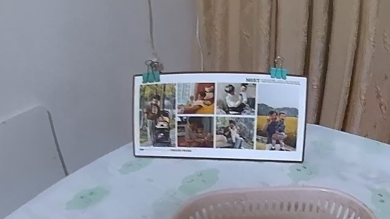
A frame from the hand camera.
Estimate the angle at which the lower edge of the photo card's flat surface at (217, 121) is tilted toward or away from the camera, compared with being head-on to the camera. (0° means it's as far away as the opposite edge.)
3 degrees away

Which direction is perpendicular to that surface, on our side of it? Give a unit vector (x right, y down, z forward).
x=-0.21, y=0.00, z=-0.98

